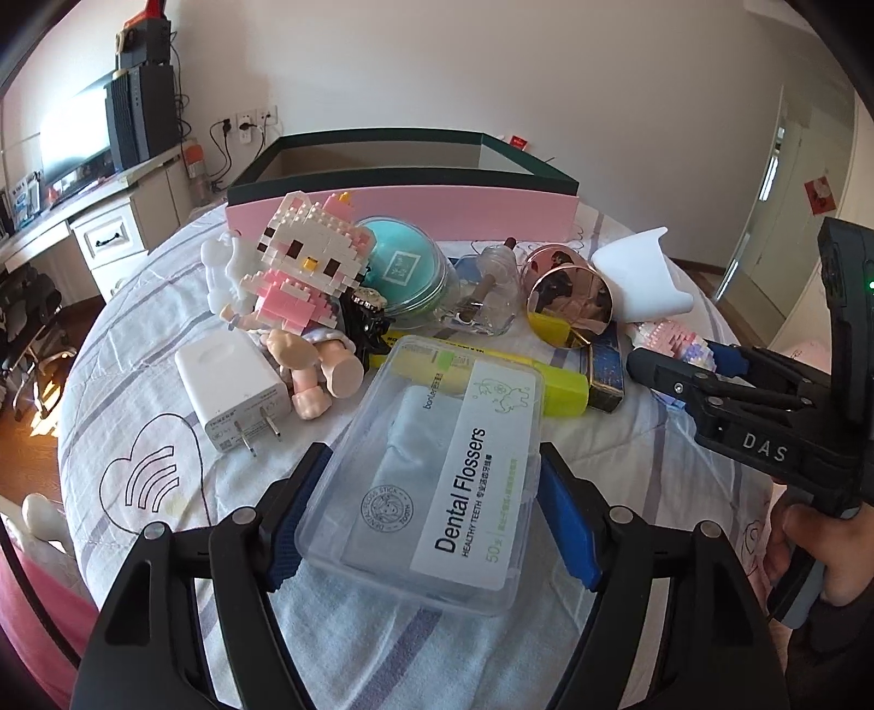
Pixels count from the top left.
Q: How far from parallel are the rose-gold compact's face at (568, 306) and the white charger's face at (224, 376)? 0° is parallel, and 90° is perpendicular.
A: 71 deg.
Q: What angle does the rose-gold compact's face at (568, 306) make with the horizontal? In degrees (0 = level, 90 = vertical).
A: 70 deg.
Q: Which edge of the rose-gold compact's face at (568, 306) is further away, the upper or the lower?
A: Lower.
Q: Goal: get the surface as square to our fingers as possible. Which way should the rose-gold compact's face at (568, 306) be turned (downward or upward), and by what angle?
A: Turn it 11 deg up.
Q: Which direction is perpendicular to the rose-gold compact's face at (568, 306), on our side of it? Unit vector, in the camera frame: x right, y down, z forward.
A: (-0.03, 0.42, -0.91)
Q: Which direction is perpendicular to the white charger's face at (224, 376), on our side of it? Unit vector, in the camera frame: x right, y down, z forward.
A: (0.15, -0.70, -0.70)
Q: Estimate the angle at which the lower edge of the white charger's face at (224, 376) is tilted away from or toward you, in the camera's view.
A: 43 deg toward.
